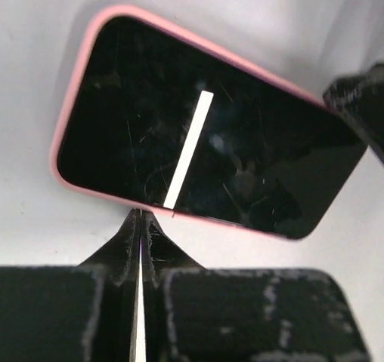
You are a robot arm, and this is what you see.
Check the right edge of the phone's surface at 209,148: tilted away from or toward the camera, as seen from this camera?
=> away from the camera
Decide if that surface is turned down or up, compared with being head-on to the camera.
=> down
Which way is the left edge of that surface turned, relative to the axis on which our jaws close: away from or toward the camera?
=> toward the camera
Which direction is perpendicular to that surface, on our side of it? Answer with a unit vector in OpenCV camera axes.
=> x=0.39, y=0.40, z=-0.83
